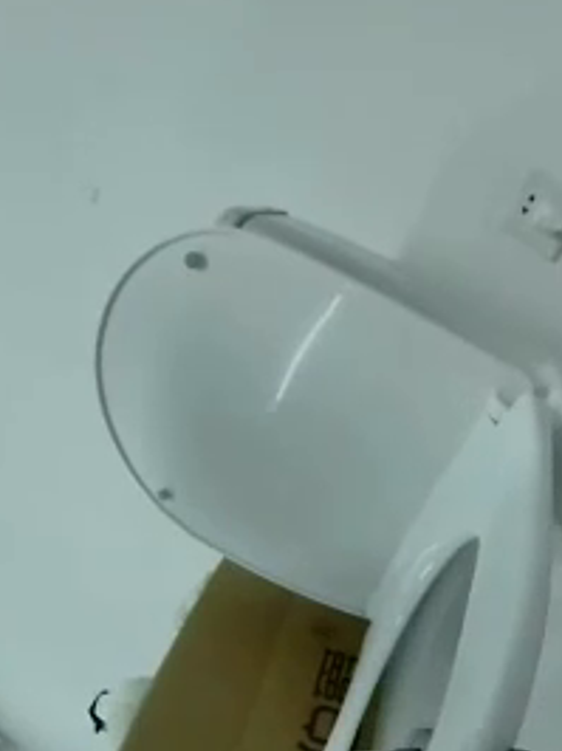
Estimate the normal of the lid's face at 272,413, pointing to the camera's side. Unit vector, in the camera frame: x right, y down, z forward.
(-0.46, 0.27, -0.84)
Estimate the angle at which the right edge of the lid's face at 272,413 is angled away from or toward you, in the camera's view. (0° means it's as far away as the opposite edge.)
Toward by 30 degrees
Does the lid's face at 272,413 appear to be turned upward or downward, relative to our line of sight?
Down
